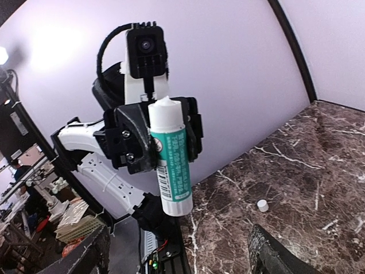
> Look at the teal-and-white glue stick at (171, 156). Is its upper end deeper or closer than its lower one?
Closer.
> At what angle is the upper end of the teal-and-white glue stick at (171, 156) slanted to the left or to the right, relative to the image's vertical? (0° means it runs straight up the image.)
Left by 6°.
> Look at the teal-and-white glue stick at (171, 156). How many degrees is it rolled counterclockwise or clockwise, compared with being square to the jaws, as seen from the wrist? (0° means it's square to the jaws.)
CCW by 5°.
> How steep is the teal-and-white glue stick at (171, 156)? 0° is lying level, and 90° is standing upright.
64°.
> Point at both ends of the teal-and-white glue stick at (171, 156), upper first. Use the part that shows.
(165, 96) and (178, 216)
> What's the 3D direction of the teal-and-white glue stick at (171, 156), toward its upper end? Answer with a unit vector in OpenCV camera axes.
[-0.09, -0.96, -0.28]
